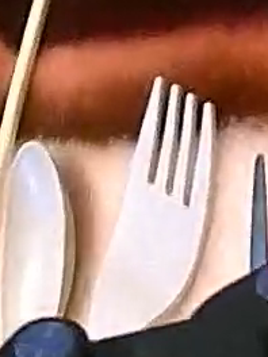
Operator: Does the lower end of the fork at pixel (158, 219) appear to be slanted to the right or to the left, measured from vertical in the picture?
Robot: Left
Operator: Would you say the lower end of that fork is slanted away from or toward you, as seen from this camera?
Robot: Away
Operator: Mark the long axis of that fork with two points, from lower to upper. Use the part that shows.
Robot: (122, 347) and (199, 92)
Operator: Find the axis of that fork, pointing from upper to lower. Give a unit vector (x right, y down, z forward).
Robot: [-0.33, 0.93, 0.19]
